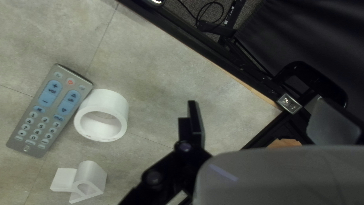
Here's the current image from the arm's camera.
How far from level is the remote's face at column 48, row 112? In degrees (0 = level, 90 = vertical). 3 deg
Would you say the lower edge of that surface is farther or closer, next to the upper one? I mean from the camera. Farther
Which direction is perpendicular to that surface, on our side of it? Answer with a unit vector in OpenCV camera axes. (0.17, 0.54, -0.83)
